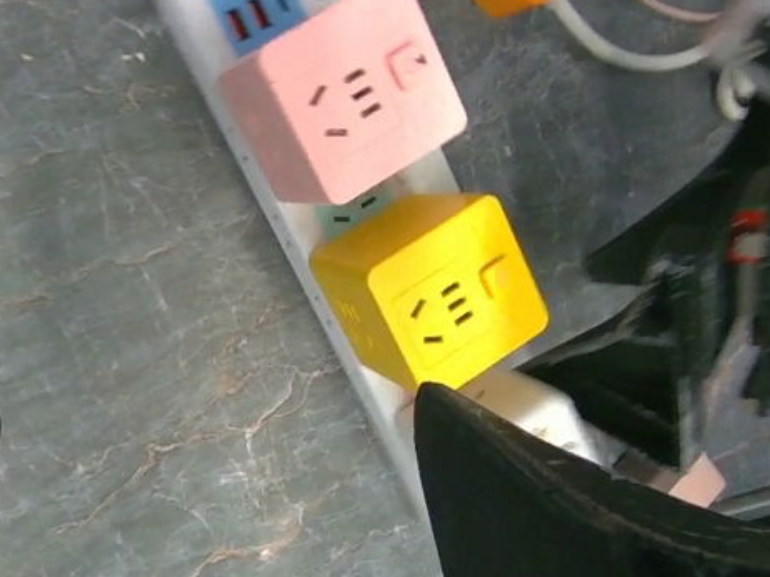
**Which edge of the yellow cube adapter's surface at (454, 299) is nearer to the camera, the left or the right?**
the left edge

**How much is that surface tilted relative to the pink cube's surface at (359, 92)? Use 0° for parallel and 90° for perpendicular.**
1 degree

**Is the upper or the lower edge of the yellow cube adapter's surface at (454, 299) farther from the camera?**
the lower edge

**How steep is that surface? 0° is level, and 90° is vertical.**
2 degrees

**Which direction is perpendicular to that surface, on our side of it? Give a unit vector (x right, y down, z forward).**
x=0.43, y=0.13, z=-0.89

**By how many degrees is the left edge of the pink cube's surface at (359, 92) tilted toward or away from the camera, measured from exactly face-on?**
24 degrees toward the camera

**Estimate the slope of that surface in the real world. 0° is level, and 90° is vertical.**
1 degree

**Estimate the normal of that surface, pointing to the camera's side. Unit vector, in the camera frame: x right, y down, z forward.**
x=0.43, y=0.13, z=-0.89

